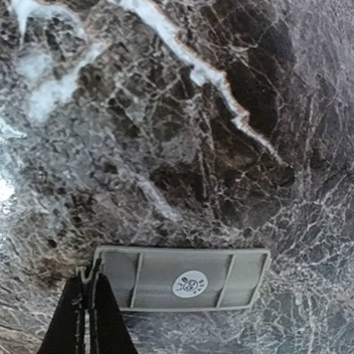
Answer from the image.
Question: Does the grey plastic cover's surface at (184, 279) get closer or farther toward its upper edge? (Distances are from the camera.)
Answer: closer

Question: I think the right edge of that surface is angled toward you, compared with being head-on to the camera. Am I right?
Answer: no

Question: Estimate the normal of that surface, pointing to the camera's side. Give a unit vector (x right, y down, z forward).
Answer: x=0.22, y=0.34, z=-0.92

